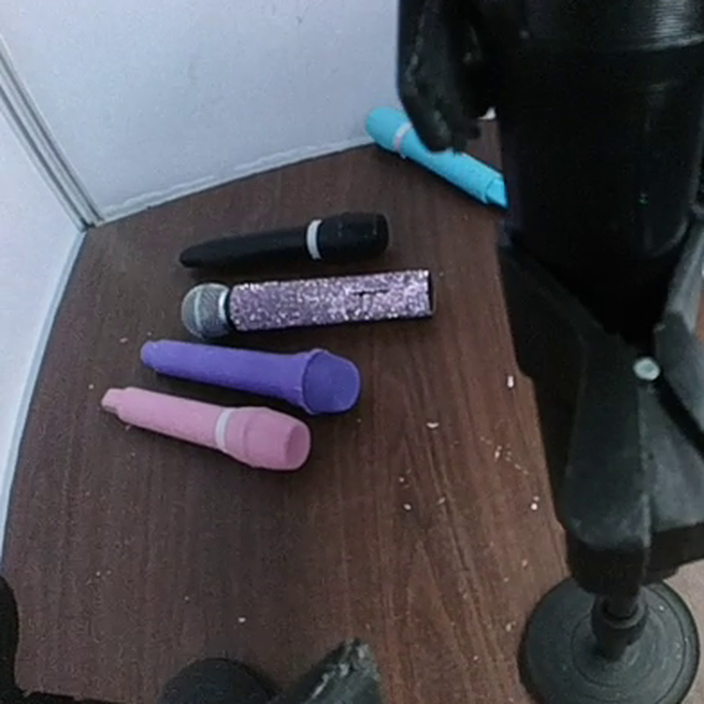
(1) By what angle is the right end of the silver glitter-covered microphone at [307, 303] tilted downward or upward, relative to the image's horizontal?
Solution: upward by 6 degrees
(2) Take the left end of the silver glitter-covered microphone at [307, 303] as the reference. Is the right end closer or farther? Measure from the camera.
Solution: closer
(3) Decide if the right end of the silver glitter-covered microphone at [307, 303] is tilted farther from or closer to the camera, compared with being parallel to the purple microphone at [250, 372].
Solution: farther from the camera
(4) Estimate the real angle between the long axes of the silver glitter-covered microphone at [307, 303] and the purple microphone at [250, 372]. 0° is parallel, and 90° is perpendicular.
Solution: 18 degrees
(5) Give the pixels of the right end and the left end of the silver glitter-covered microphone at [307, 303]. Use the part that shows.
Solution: [432, 292] and [182, 317]
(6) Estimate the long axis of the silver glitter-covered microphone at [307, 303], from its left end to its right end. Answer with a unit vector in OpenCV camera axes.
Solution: x=0.95, y=-0.07, z=-0.30
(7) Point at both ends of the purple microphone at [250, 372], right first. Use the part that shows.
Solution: [359, 390] and [140, 352]
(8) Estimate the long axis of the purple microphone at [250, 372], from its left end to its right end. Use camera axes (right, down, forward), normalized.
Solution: x=0.84, y=0.11, z=-0.53
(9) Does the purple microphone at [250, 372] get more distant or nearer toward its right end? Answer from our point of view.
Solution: nearer
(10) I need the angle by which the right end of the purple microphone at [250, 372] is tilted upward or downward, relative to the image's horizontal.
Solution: downward by 10 degrees
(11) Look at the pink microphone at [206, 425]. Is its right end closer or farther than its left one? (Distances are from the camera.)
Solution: closer
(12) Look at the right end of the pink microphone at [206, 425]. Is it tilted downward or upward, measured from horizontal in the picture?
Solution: downward
